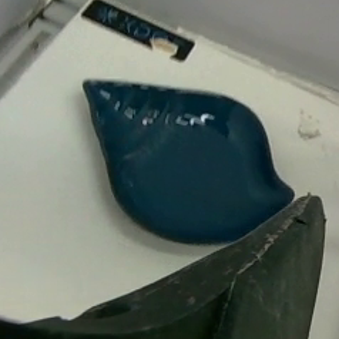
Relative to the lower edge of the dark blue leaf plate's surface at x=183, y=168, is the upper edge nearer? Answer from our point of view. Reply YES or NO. NO
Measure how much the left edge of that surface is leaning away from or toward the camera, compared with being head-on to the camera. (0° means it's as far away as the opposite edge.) 9 degrees toward the camera.
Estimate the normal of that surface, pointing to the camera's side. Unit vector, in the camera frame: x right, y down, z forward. x=0.12, y=-0.44, z=-0.89
